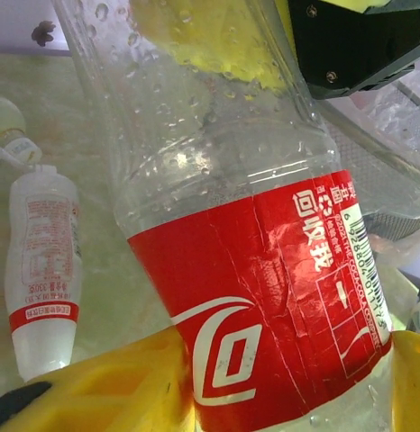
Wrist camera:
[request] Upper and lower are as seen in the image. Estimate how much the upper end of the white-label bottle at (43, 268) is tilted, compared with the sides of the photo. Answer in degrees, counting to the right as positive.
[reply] 0
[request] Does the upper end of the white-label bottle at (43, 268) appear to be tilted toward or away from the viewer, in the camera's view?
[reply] Away.
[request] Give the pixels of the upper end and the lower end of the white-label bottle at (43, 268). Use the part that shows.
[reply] (44, 165) and (43, 377)
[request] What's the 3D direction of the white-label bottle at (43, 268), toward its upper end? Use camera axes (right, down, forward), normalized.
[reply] [-0.19, -0.86, 0.48]
